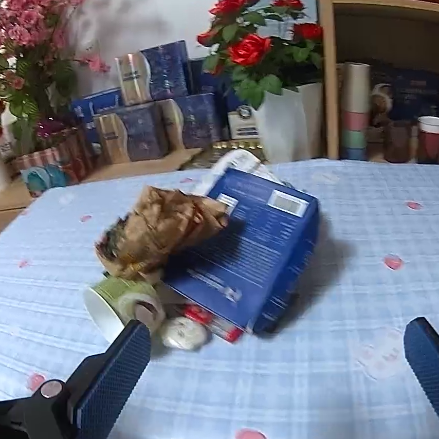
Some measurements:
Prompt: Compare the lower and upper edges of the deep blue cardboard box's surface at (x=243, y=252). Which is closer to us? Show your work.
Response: Normal (right, down, forward): x=-0.34, y=-0.48, z=-0.81
Result: lower

